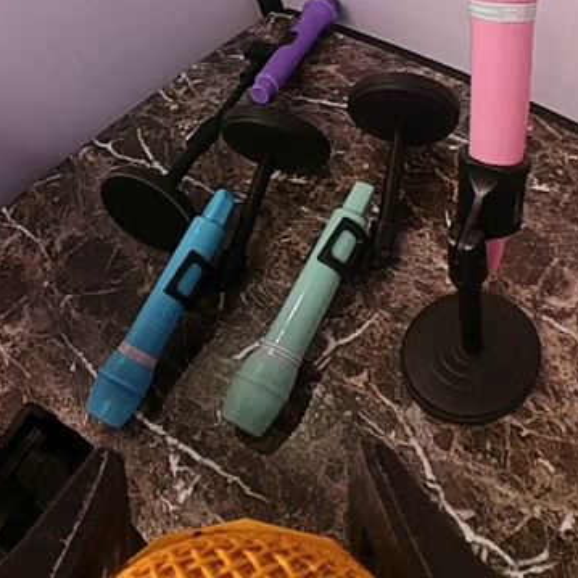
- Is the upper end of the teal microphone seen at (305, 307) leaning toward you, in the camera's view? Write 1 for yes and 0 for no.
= 0
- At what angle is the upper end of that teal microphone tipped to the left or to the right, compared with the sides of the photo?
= to the right by 28 degrees
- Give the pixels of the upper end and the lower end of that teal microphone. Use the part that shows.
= (369, 184) and (237, 428)
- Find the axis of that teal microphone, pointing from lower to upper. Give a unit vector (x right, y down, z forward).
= x=0.46, y=-0.84, z=0.27
